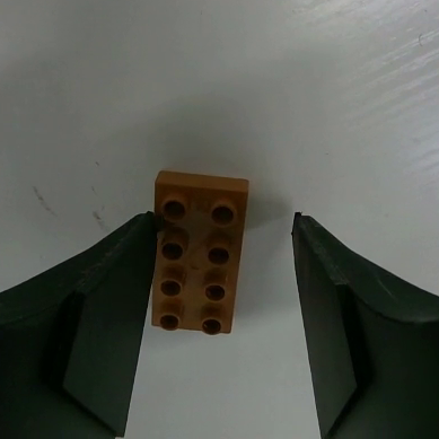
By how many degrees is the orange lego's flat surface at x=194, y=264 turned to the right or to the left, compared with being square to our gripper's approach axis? 0°
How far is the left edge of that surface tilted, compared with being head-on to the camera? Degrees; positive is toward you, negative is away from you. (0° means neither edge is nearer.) -6
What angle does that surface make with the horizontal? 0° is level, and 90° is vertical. 3°
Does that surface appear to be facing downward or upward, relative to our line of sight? down
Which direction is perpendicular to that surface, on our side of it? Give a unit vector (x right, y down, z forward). x=-0.03, y=0.53, z=-0.85
